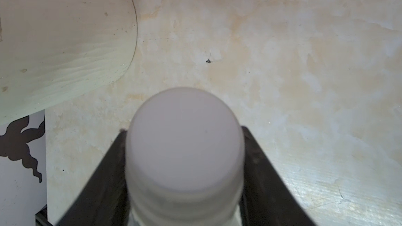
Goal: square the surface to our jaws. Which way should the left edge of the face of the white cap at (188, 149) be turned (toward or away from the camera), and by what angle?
0 degrees.

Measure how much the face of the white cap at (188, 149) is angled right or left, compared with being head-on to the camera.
1 degree right.

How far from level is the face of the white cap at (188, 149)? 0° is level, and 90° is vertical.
62 degrees.

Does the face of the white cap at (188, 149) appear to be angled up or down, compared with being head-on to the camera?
Up.

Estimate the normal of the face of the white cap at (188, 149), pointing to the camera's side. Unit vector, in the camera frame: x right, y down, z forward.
[0.05, -0.55, -0.83]

